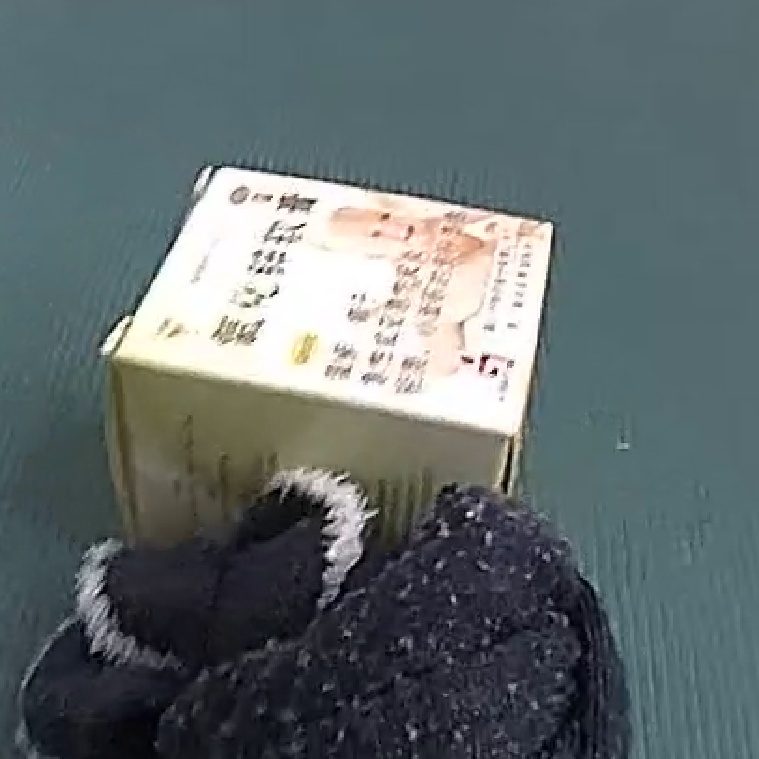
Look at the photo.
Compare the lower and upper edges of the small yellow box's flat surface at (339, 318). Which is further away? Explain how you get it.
Normal (right, down, forward): (0.07, -0.72, -0.69)
Result: the upper edge
